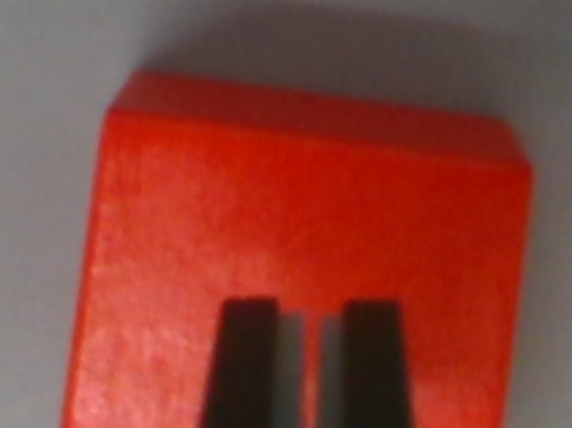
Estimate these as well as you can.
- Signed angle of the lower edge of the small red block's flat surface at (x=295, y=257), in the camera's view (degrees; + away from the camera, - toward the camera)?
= 15
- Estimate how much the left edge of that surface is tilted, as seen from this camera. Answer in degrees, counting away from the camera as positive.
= -1
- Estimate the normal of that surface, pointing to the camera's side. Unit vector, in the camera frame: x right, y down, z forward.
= [0.01, 0.23, -0.97]
